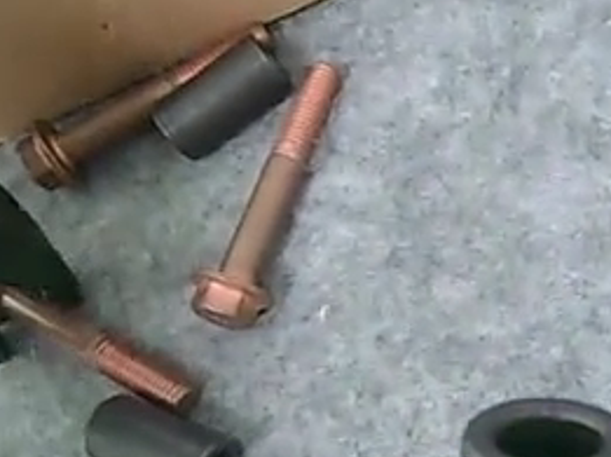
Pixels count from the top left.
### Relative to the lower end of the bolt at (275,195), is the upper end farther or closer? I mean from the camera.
farther

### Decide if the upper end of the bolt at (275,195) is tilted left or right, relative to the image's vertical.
right

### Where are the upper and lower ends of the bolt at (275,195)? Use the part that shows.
(330,65) and (221,325)

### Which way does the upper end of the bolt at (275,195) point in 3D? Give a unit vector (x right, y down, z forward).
x=0.35, y=-0.87, z=0.35

